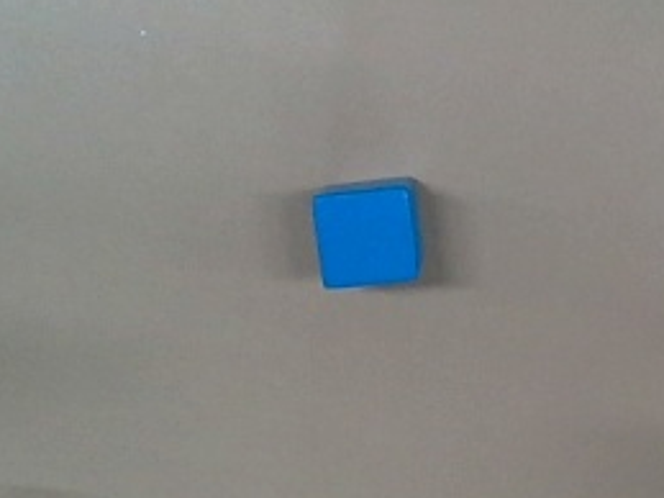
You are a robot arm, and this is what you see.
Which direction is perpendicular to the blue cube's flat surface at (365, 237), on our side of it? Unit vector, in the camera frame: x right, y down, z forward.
[-0.17, 0.15, -0.97]
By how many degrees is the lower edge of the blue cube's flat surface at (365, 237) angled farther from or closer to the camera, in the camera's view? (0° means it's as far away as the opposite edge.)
8° farther from the camera
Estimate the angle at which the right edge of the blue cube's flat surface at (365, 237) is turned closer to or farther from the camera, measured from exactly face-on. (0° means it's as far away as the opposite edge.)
8° closer to the camera
